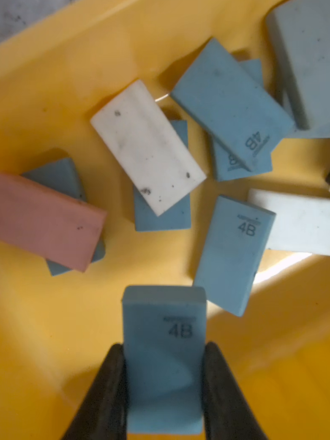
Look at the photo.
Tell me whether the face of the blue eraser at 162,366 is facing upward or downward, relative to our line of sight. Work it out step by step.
Normal (right, down, forward): [0.05, 0.16, -0.99]
Result: Down.
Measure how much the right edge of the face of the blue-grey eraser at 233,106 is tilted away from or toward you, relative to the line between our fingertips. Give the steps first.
Normal (right, down, forward): [0.09, 0.21, -0.97]
Line between the fingertips: [1.00, 0.00, -0.01]
Result: Away by 5 degrees.
